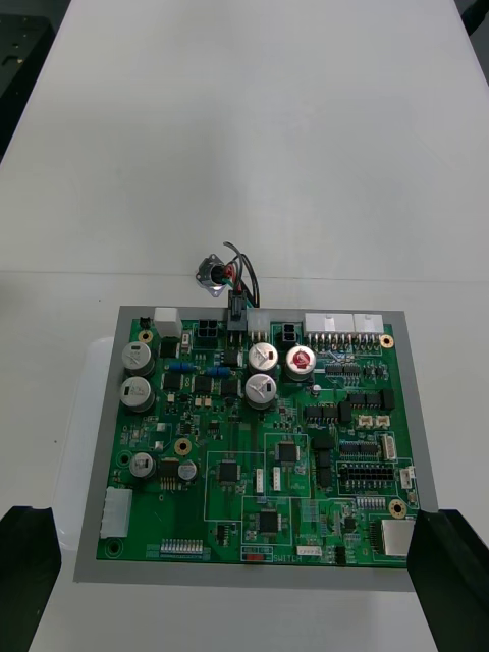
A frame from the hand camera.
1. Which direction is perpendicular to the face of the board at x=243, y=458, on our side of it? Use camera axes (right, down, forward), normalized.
(0.00, -0.44, -0.90)
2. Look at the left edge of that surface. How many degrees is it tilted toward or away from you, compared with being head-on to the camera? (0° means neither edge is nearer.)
0°
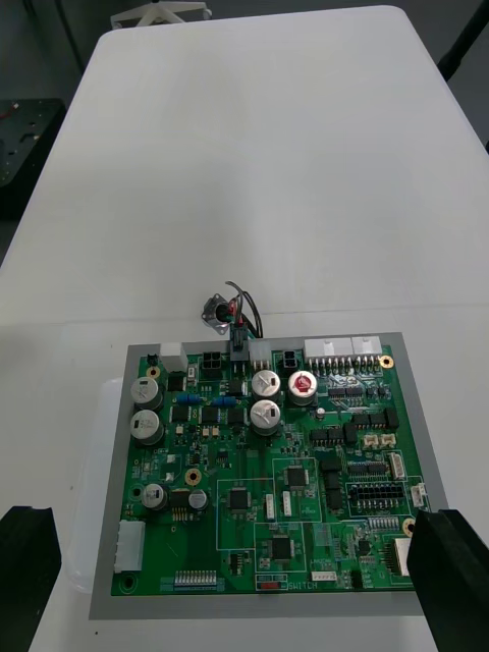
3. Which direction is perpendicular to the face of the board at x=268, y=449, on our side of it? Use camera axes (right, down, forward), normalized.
(-0.07, -0.53, -0.85)
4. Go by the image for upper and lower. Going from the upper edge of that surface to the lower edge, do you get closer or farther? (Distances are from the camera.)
closer
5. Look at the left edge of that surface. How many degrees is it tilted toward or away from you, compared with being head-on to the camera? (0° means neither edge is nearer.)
1° away
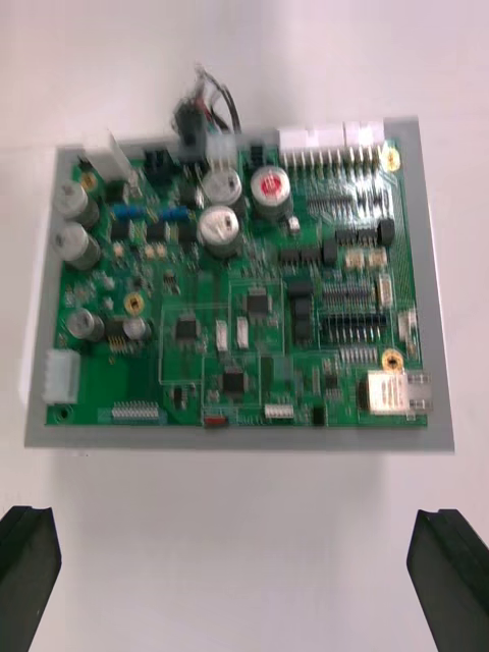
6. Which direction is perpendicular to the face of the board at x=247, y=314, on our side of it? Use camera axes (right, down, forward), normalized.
(-0.12, -0.20, -0.97)
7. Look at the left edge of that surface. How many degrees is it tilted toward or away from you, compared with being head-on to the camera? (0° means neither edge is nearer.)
7° away
